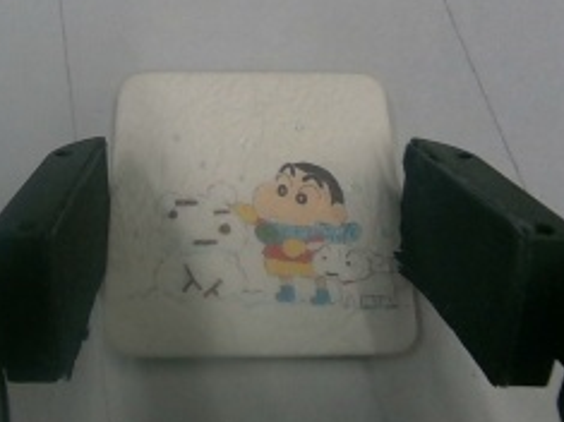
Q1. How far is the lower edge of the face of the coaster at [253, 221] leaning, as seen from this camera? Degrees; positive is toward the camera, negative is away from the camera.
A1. 11

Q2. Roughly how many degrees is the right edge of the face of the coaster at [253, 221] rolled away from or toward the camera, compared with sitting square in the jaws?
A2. 0 degrees

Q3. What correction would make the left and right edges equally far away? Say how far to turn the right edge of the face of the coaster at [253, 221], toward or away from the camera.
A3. turn it toward the camera by 5 degrees

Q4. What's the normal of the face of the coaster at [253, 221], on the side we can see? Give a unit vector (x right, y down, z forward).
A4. [0.13, -0.21, -0.97]

